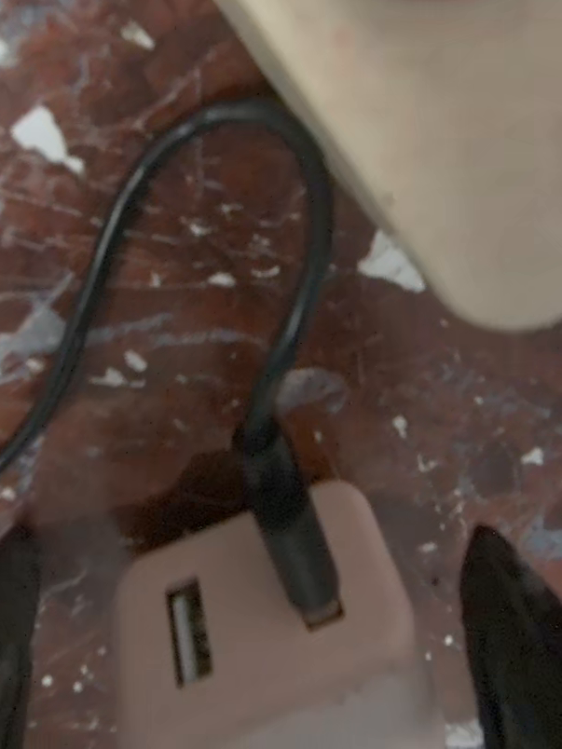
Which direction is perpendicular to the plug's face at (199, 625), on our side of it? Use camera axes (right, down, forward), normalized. (-0.22, -0.61, -0.77)
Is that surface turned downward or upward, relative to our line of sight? upward
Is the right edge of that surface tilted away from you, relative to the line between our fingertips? no
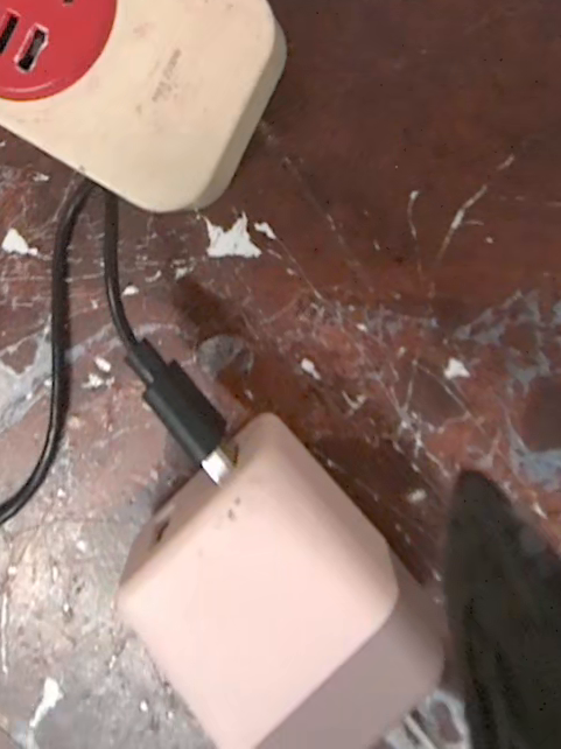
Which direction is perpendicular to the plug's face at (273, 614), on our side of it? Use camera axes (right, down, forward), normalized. (-0.05, 0.25, -0.97)
